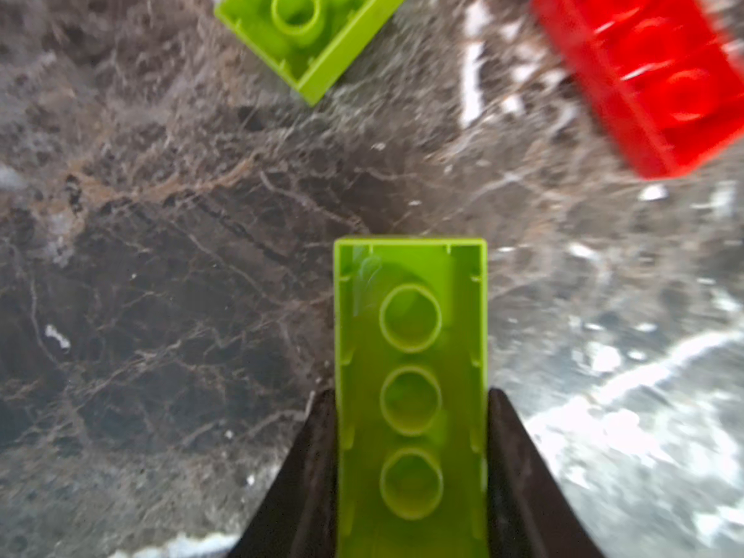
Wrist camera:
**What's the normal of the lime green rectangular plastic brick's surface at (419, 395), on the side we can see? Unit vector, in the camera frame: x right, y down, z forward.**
(-0.10, 0.11, -0.99)

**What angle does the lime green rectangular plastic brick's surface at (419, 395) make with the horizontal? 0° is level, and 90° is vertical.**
2°

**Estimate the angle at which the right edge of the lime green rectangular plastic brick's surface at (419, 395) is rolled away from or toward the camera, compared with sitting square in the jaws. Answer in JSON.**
{"direction": "toward", "degrees": 1}

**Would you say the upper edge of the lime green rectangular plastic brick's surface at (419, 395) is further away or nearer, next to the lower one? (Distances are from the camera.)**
Nearer

